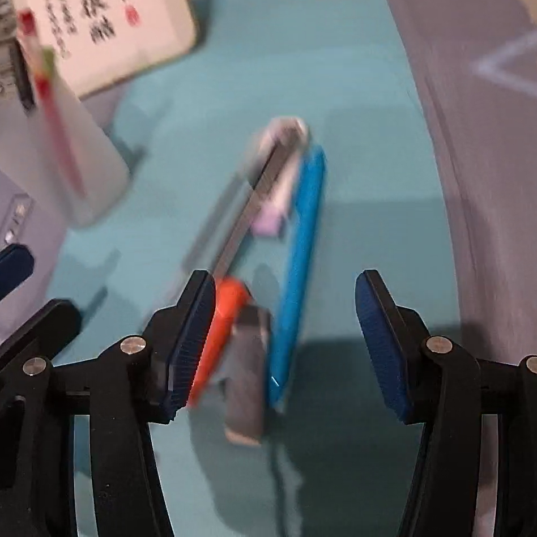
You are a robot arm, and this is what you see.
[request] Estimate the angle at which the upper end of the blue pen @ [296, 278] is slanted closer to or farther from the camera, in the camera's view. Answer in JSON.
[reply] {"direction": "farther", "degrees": 20}
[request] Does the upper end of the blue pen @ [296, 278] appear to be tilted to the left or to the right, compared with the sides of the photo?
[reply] right
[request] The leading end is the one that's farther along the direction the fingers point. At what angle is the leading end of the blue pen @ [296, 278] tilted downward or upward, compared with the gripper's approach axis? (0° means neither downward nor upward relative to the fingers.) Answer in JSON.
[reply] {"direction": "up", "degrees": 43}
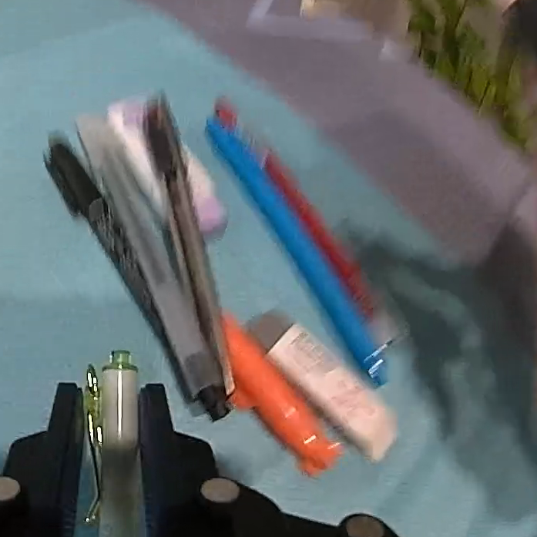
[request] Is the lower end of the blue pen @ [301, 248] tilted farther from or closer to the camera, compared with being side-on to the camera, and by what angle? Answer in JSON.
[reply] {"direction": "closer", "degrees": 25}
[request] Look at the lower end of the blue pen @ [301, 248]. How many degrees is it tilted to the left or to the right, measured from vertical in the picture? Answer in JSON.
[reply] {"direction": "right", "degrees": 33}
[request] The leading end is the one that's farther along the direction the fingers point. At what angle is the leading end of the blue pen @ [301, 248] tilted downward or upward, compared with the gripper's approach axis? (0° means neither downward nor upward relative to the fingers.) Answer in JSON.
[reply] {"direction": "up", "degrees": 42}
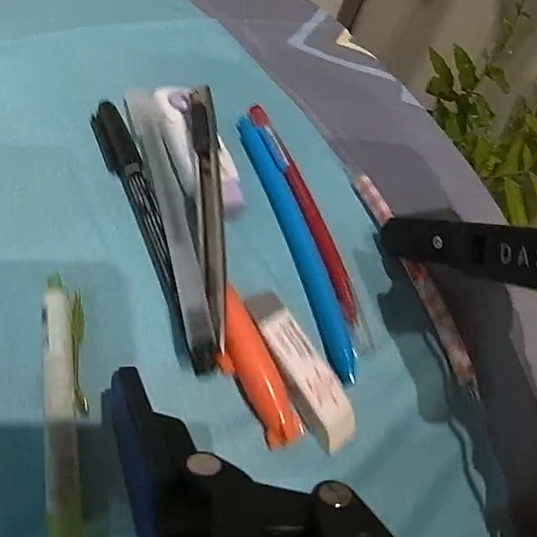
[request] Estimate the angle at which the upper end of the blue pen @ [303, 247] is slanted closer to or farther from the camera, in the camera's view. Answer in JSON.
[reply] {"direction": "farther", "degrees": 28}
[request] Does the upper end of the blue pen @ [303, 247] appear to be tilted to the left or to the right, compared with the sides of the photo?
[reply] left
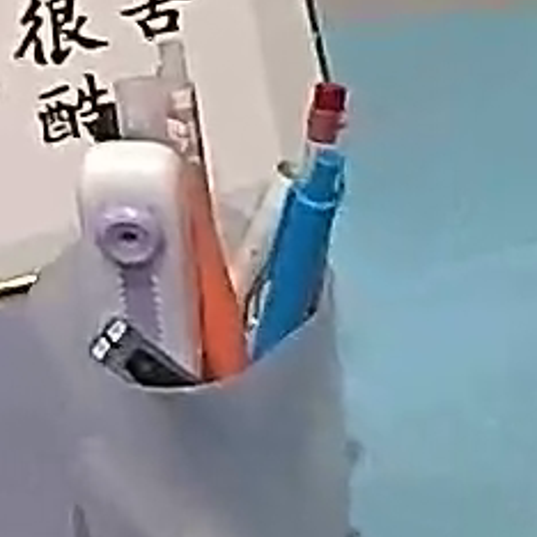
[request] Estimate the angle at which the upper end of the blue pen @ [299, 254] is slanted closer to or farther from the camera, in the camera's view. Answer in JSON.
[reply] {"direction": "closer", "degrees": 35}
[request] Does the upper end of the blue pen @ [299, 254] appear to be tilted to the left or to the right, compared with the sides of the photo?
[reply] right
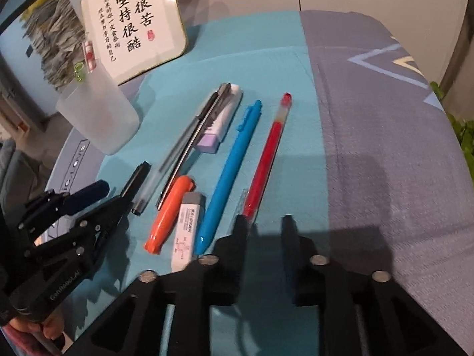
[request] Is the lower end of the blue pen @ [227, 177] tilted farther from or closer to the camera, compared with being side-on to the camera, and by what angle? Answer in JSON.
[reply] {"direction": "closer", "degrees": 24}
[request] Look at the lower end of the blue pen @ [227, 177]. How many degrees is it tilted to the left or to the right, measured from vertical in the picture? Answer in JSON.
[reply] {"direction": "left", "degrees": 21}
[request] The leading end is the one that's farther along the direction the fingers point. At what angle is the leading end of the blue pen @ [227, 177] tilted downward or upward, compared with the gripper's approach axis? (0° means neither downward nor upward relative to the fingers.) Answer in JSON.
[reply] {"direction": "up", "degrees": 48}
